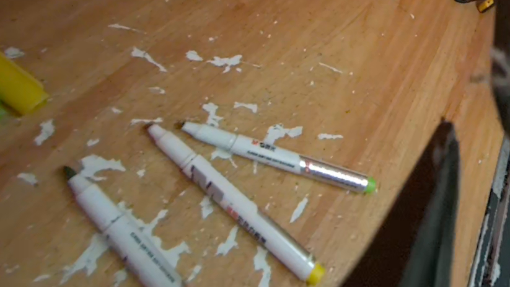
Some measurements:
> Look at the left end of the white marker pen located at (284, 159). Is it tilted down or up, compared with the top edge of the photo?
up
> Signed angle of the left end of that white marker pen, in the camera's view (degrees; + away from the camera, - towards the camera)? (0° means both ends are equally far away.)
-18
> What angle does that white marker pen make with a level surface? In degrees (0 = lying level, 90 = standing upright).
2 deg
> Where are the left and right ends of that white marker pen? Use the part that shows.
(181, 126) and (376, 188)
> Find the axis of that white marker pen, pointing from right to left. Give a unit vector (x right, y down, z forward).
x=-0.89, y=-0.38, z=-0.25
